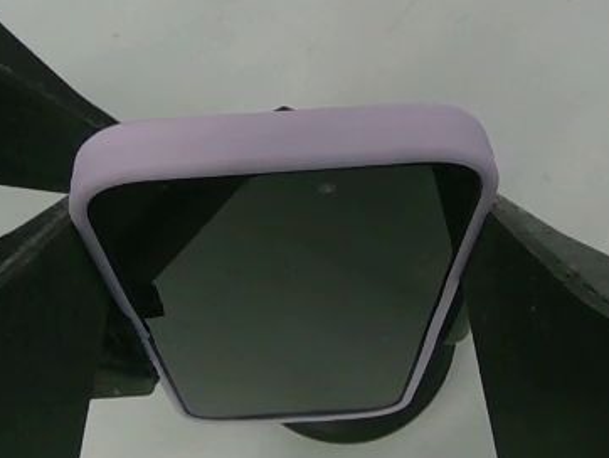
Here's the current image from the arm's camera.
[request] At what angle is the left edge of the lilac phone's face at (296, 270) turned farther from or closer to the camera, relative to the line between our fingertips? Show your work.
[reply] Normal (right, down, forward): (0.07, 0.84, -0.53)
Line between the fingertips: (1.00, -0.01, 0.01)
Result: 3° closer to the camera
